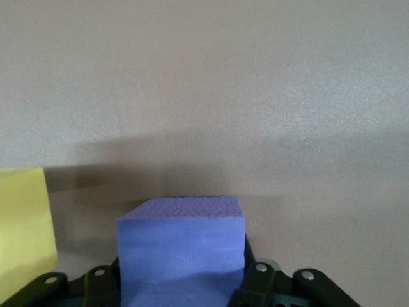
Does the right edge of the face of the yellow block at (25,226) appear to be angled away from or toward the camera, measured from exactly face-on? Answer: away
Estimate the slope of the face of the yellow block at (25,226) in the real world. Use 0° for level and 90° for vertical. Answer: 83°
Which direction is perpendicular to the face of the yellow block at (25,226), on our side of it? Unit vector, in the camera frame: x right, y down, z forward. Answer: (0.97, -0.15, -0.19)
